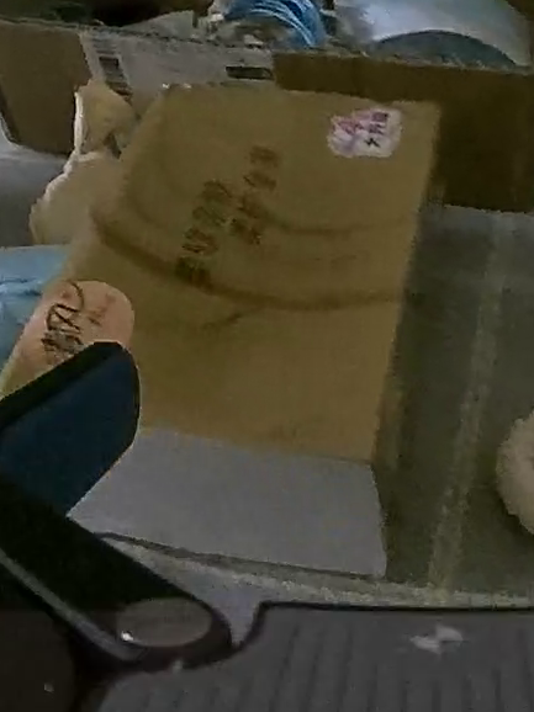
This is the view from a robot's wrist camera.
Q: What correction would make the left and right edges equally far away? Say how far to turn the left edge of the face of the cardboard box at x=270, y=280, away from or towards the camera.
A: Turn it towards the camera by 8°
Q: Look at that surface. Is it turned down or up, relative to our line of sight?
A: Up
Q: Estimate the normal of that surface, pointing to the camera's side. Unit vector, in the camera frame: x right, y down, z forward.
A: [-0.11, -0.61, -0.79]
